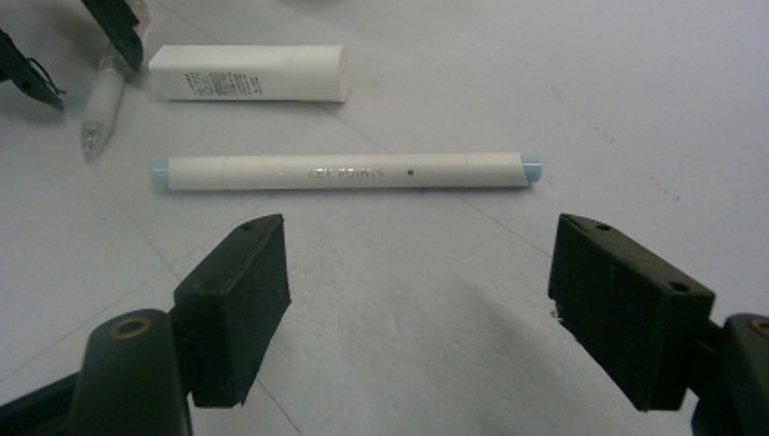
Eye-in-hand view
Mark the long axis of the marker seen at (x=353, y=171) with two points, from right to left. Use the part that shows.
(x=541, y=168) and (x=152, y=175)
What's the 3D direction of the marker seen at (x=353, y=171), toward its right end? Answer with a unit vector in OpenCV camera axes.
(1.00, -0.02, 0.00)
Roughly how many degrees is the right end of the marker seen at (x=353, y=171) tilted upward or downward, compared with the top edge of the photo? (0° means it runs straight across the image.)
Upward by 1°.
